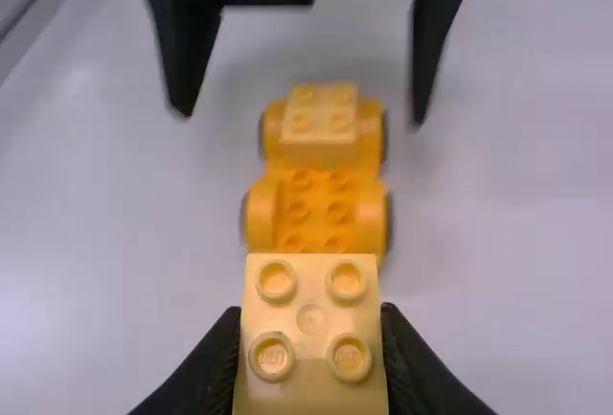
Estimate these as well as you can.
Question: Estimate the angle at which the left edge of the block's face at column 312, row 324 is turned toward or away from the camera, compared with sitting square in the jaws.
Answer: toward the camera by 1°

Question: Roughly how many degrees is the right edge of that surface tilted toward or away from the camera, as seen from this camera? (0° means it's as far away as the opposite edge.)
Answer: away from the camera by 1°

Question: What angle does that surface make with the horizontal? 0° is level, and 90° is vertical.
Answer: 7°

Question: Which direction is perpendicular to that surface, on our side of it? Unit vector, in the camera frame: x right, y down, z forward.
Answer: (-0.01, -0.42, -0.91)

